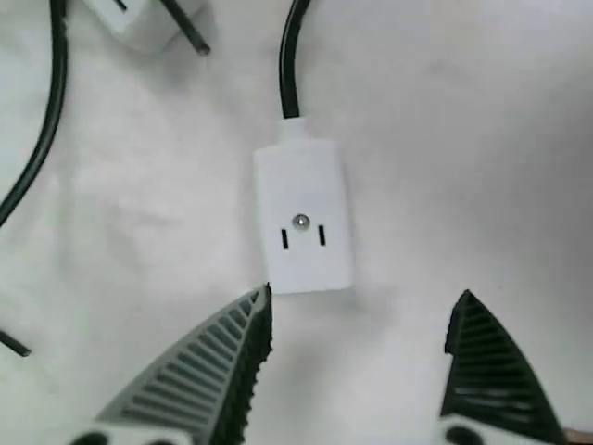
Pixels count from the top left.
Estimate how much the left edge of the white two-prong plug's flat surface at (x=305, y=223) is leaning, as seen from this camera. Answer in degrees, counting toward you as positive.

-8

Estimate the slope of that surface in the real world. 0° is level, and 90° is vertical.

1 deg

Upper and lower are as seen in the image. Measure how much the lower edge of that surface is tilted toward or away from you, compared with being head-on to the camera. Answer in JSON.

{"direction": "away", "degrees": 11}

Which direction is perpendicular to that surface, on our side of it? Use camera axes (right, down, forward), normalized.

[-0.16, 0.18, -0.97]

